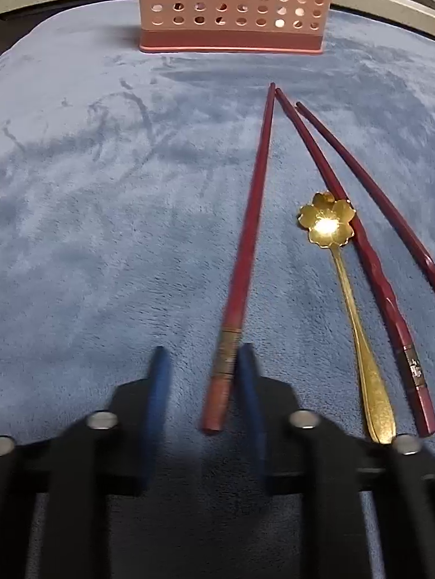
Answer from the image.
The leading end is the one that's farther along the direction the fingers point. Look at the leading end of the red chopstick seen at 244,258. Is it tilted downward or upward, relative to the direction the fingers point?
upward

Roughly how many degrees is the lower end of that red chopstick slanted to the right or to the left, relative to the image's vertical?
10° to the left

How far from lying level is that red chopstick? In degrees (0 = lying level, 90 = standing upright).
1°

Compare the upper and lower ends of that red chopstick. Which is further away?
the upper end

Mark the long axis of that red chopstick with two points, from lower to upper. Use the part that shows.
209,433 and 272,82

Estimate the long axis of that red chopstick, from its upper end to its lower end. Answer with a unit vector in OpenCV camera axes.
x=-0.19, y=0.86, z=-0.48

